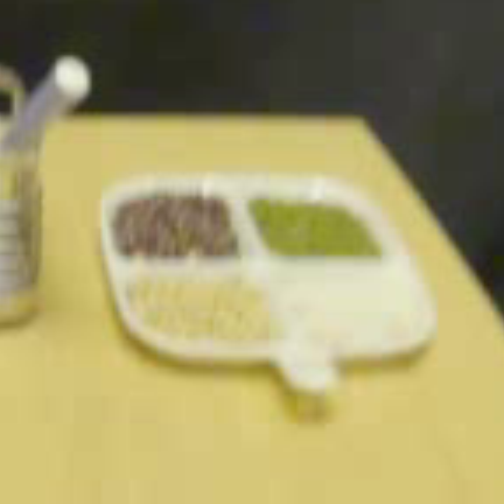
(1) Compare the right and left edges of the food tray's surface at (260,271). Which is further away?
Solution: the right edge
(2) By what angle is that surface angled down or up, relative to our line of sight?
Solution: 57 deg up
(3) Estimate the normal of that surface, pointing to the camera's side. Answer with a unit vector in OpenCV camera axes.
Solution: [0.12, -0.84, -0.53]
